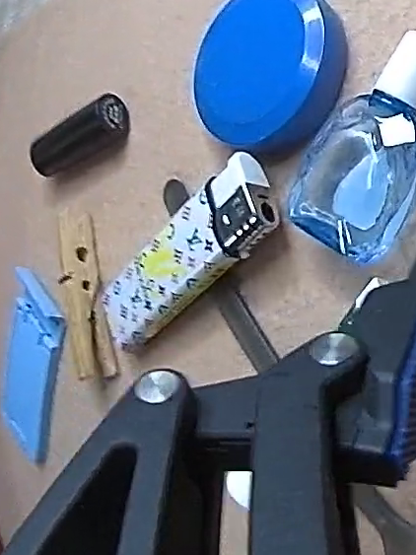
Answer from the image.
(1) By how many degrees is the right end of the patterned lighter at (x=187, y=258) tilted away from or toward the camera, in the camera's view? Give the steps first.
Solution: Ends: right (x=273, y=180); left (x=104, y=337)
Axis, left to right (right, down, forward): (0.58, -0.49, -0.65)
Result: 43 deg toward
